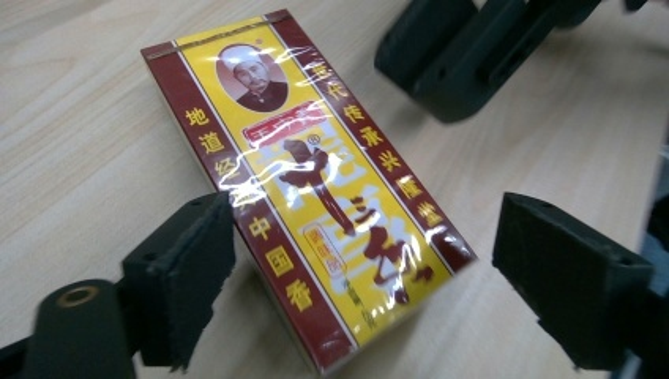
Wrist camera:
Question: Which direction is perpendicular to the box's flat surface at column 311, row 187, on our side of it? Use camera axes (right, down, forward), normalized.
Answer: (0.15, -0.42, -0.89)

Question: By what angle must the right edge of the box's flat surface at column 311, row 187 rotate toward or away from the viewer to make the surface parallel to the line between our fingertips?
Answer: turn it 9° toward the viewer

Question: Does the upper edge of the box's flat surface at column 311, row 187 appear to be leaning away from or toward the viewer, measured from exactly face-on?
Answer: away from the viewer

